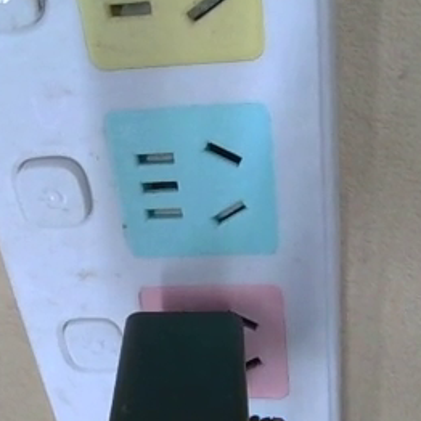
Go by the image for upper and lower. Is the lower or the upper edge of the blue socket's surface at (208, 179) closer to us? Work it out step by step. Normal (right, down, forward): (-0.14, 0.45, -0.88)
Result: the upper edge
